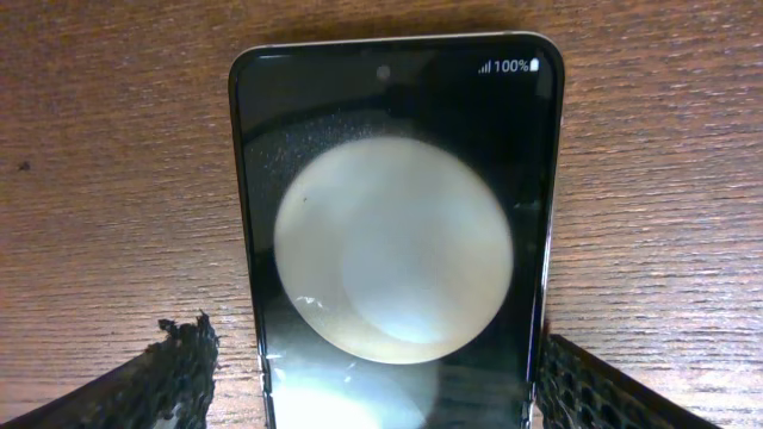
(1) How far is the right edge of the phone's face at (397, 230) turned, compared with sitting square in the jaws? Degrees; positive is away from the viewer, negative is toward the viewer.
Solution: -8
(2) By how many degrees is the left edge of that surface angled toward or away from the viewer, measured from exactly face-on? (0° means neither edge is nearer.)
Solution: 6° away from the viewer
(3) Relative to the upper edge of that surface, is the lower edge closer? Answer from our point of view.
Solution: nope
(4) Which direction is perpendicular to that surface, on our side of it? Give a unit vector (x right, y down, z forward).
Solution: [-0.14, 0.23, -0.96]
